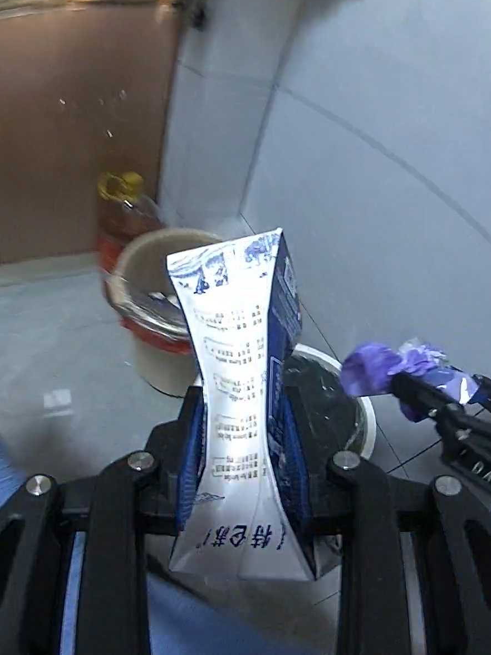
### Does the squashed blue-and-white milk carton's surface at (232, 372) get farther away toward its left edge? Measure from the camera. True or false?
True.

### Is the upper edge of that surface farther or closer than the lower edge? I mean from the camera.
Farther.

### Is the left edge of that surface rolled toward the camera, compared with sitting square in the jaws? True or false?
False.

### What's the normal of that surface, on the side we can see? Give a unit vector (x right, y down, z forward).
[-0.25, -0.48, -0.84]

